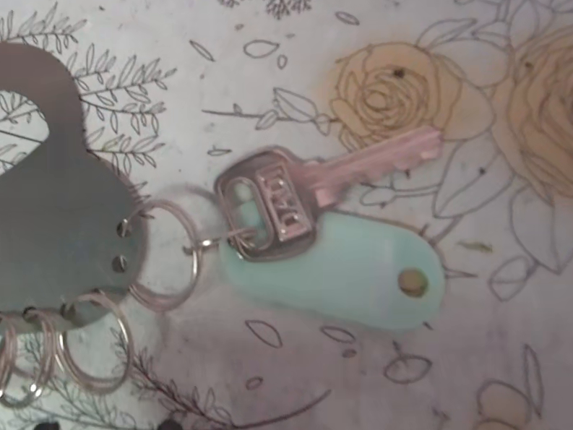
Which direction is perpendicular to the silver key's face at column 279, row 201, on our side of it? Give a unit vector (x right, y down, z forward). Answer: (0.10, -0.11, -0.99)
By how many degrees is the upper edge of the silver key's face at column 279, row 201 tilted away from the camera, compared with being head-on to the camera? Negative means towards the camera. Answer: 8
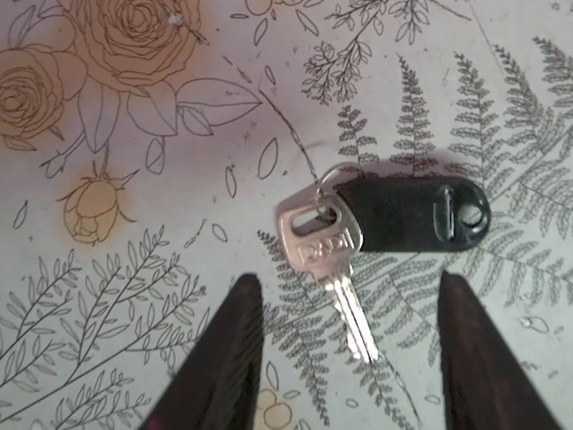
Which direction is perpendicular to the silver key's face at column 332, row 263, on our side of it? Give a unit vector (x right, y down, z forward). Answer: (-0.19, 0.48, -0.85)
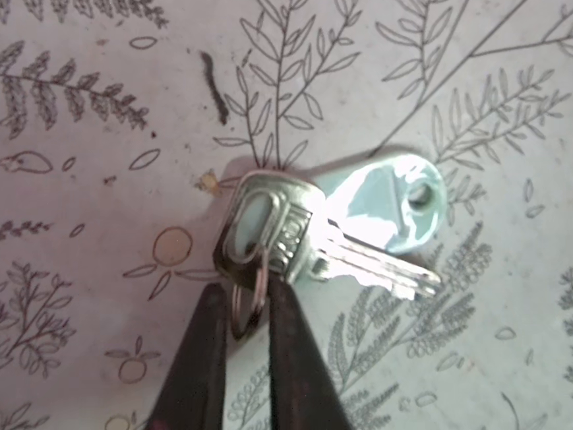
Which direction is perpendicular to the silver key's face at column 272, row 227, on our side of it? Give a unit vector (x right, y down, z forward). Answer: (0.13, 0.38, -0.92)
